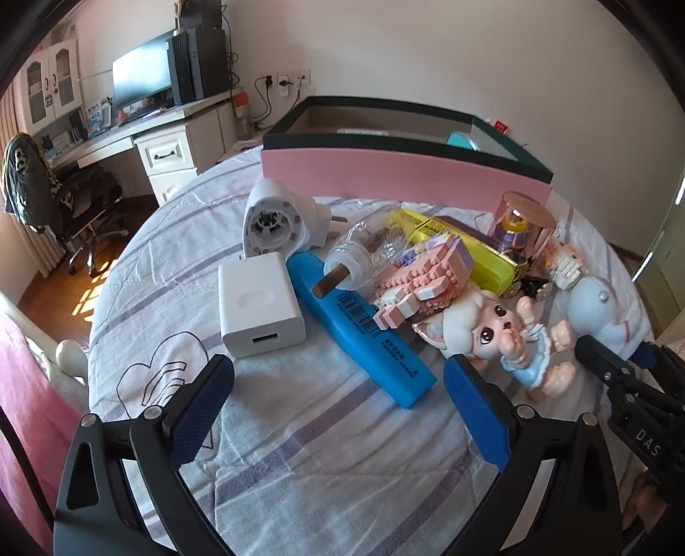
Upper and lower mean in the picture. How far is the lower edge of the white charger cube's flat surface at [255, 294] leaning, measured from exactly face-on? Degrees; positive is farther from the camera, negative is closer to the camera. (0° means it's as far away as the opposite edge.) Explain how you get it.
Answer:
Normal (right, down, forward): x=0.01, y=-0.69, z=-0.72
Result: -41
